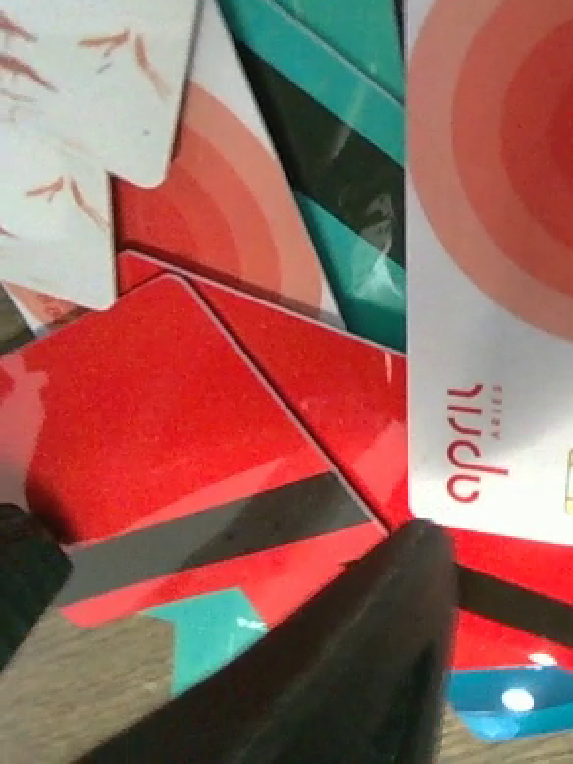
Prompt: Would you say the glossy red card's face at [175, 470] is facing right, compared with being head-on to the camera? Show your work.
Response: Normal (right, down, forward): x=-0.45, y=0.59, z=-0.67
Result: no

